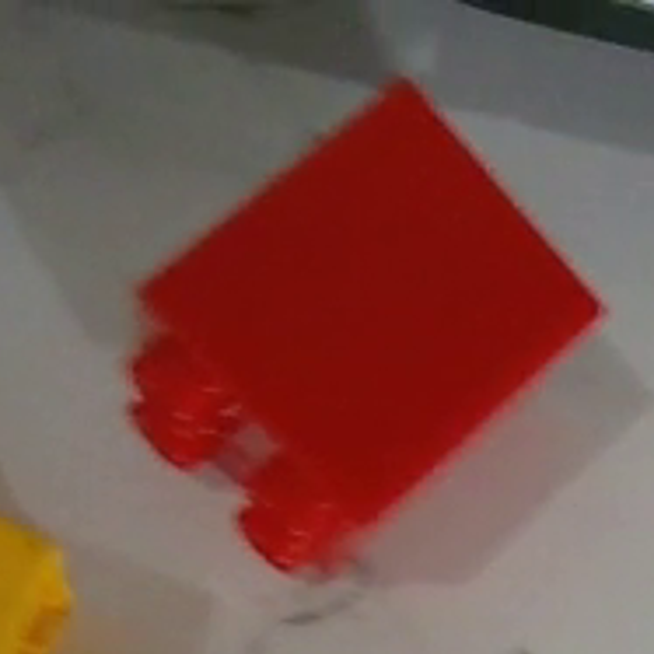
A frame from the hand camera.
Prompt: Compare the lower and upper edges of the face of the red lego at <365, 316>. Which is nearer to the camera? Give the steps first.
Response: Normal (right, down, forward): (0.10, -0.32, -0.94)
Result: the lower edge

